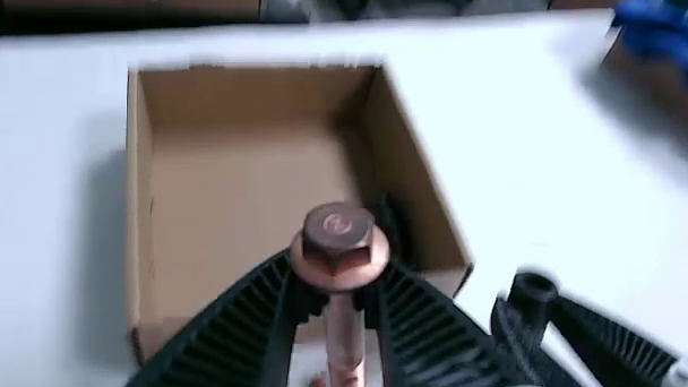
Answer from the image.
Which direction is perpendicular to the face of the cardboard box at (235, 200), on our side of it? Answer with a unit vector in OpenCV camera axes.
x=0.21, y=-0.55, z=-0.81

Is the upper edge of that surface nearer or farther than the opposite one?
farther

